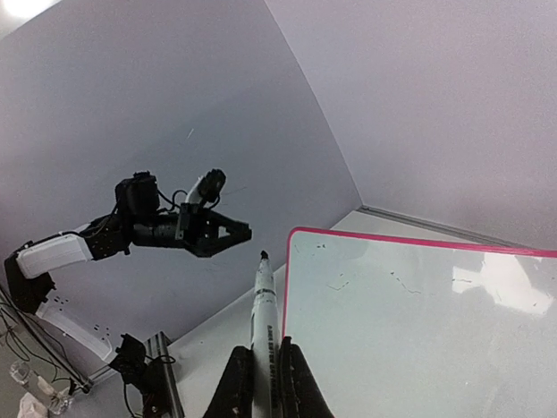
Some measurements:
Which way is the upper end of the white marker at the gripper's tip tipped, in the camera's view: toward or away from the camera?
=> away
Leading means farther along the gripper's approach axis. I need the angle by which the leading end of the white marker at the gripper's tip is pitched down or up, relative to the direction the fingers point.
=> up by 1°
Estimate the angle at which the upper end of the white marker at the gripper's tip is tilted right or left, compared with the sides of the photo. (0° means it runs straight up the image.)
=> right by 1°
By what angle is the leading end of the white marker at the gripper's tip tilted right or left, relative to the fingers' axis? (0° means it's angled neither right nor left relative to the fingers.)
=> right by 1°
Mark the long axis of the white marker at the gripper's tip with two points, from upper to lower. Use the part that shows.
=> (266, 251) and (264, 417)
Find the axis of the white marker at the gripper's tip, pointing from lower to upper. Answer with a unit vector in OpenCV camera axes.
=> (-0.03, -0.47, 0.88)
